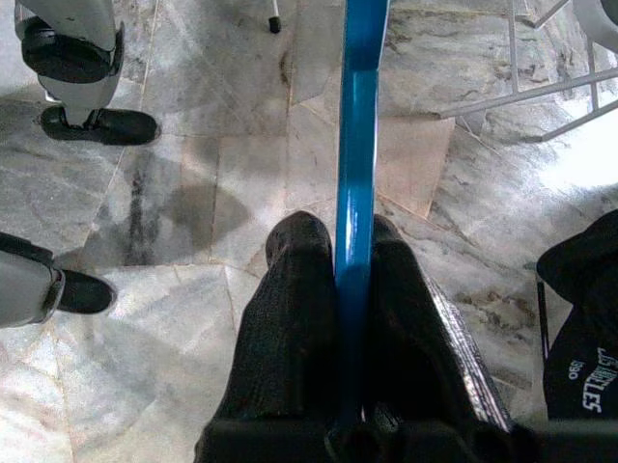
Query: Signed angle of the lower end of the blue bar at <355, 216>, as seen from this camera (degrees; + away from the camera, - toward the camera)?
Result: -4
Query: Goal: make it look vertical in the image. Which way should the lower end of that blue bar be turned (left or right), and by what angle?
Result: turn it right by 2°
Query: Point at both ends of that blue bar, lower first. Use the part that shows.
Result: <348, 425> and <362, 0>
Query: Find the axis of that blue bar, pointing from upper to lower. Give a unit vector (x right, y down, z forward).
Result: (-0.03, 1.00, -0.01)
